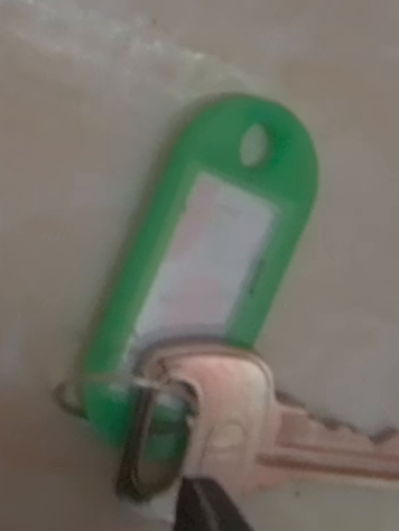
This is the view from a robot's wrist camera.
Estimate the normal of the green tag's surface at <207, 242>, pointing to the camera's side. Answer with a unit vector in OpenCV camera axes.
(0.35, 0.32, -0.88)
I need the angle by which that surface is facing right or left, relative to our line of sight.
Right by 23°.
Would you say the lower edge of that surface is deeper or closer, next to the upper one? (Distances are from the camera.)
Deeper.
